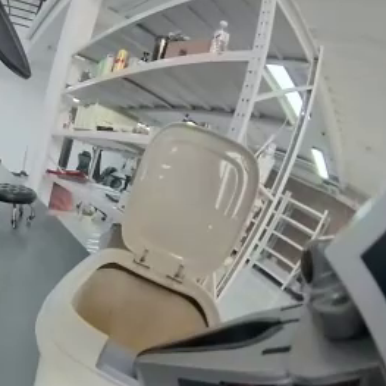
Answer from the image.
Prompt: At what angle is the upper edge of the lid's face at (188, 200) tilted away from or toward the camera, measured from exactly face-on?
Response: 0°

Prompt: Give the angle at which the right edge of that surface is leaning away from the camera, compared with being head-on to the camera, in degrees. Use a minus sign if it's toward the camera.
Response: 11

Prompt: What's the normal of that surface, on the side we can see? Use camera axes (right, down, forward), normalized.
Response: [0.21, -0.04, -0.98]

